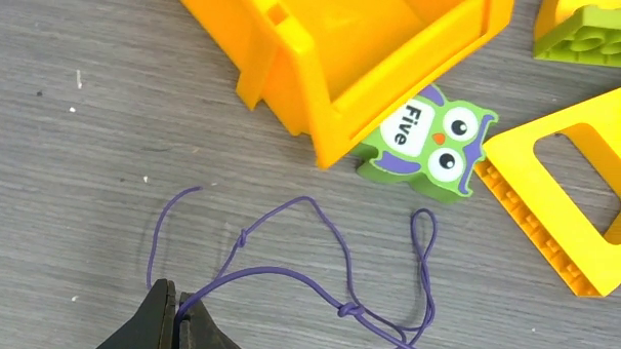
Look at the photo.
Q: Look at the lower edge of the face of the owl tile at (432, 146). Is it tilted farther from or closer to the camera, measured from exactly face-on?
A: Closer to the camera.
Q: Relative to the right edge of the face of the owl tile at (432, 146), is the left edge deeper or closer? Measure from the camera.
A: Closer.
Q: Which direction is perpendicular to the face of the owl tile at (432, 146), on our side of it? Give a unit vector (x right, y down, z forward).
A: (0.27, -0.26, -0.93)
